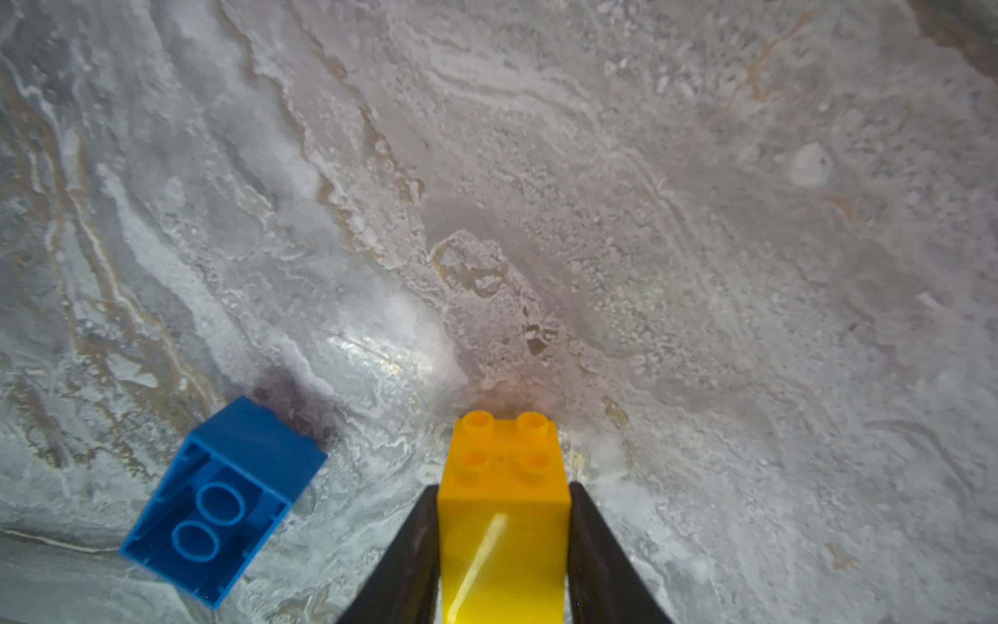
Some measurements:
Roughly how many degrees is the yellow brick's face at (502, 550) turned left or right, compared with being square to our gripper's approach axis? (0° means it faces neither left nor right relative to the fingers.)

0 degrees

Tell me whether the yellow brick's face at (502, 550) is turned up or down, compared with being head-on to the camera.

down

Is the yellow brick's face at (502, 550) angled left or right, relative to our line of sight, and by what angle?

right by 1 degree

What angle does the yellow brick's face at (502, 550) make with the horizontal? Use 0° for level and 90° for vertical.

7 degrees

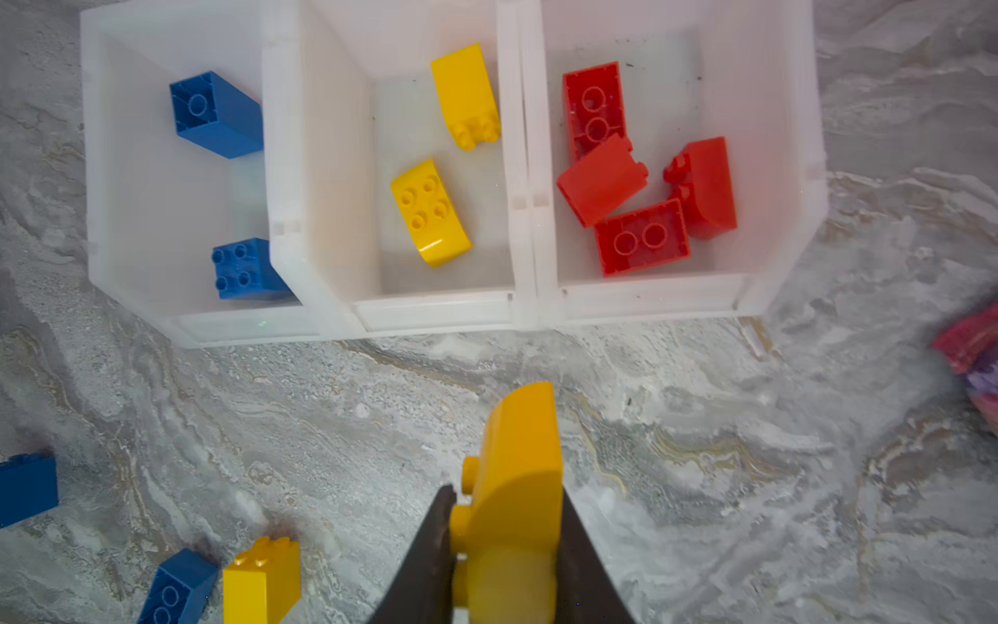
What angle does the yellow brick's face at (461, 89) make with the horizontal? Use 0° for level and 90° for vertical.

2 degrees

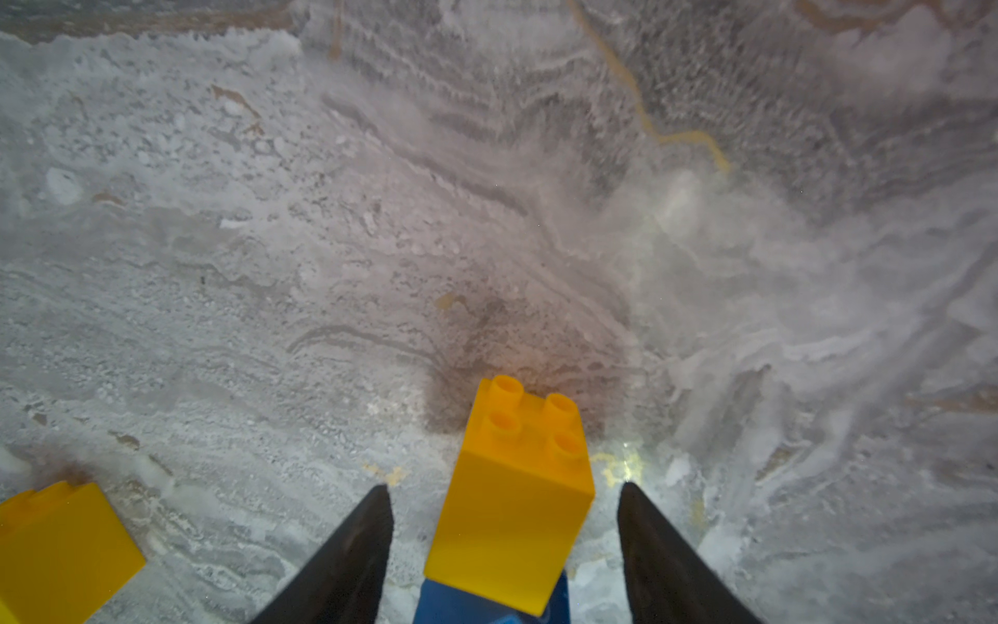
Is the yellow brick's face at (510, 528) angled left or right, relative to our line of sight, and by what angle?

left by 6 degrees

